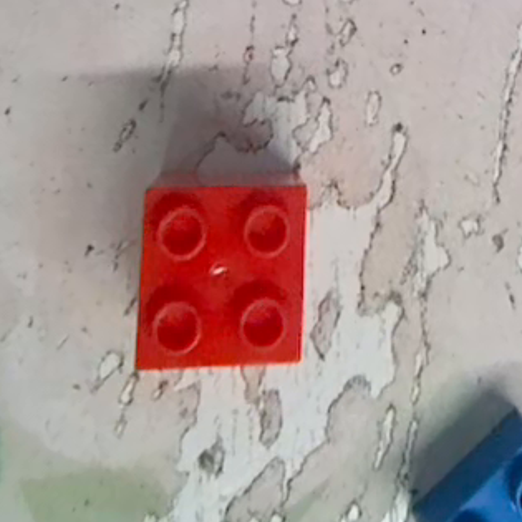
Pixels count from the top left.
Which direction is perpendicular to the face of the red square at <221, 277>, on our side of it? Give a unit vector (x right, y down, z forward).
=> (0.06, 0.09, -0.99)
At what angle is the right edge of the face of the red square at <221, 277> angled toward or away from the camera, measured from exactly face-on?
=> 1° away from the camera
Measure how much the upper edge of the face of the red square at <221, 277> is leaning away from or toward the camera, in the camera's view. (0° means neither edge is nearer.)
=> 6° toward the camera
